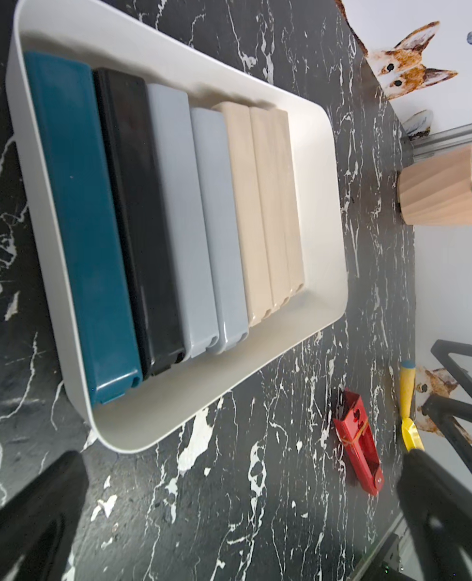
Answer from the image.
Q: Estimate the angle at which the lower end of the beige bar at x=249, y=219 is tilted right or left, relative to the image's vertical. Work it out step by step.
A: Ends: lower x=261, y=325; upper x=235, y=100
Result: 7 degrees right
